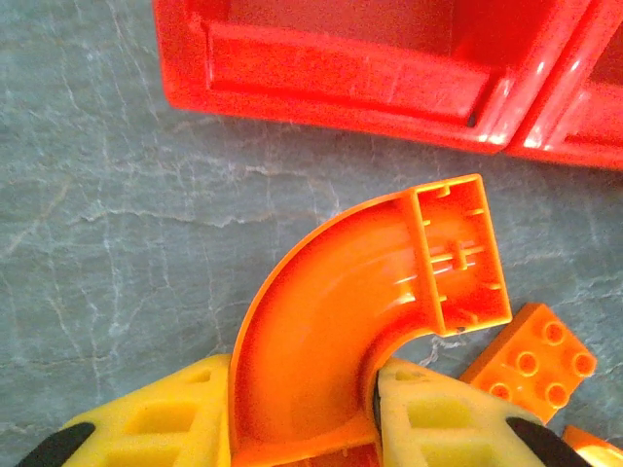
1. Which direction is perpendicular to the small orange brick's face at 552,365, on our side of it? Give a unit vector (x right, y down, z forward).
(0.05, -0.22, -0.97)
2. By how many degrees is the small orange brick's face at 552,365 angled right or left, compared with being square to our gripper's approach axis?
5 degrees right.
